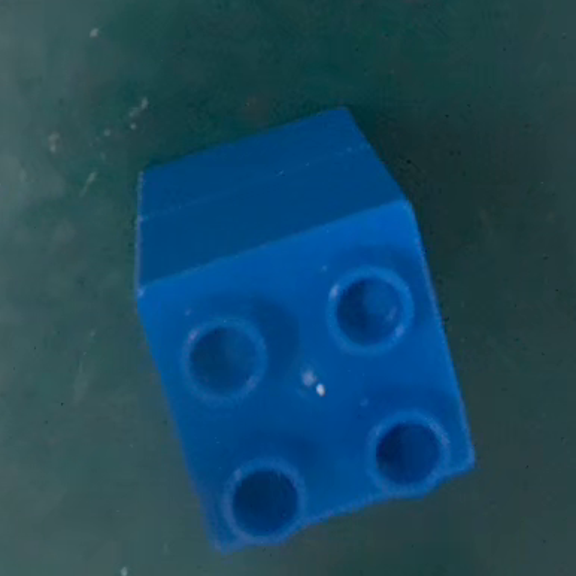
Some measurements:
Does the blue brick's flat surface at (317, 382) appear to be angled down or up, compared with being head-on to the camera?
down
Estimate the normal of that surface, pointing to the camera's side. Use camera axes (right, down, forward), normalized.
[0.15, 0.31, -0.94]
